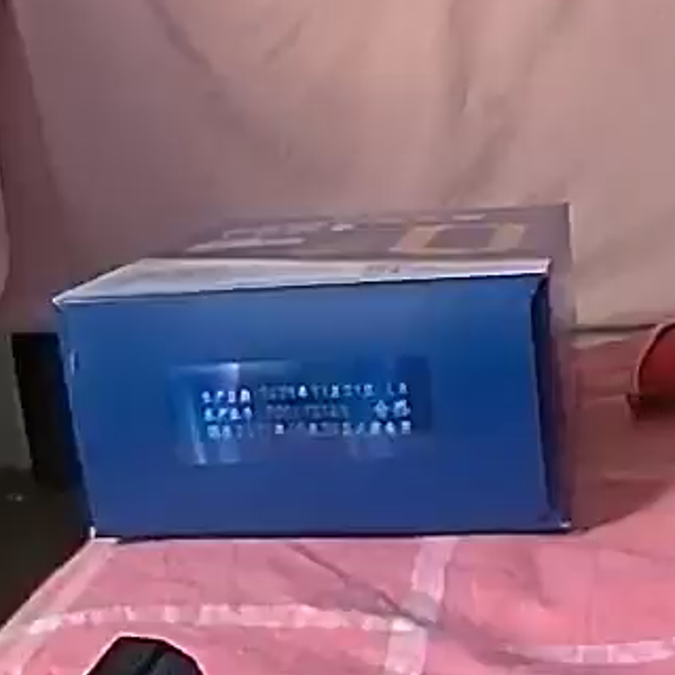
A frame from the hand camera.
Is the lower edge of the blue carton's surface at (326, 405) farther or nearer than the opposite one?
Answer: farther
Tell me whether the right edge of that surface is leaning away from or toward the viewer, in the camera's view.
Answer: toward
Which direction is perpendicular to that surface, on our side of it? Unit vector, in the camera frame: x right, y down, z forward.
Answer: x=-0.26, y=0.21, z=-0.94
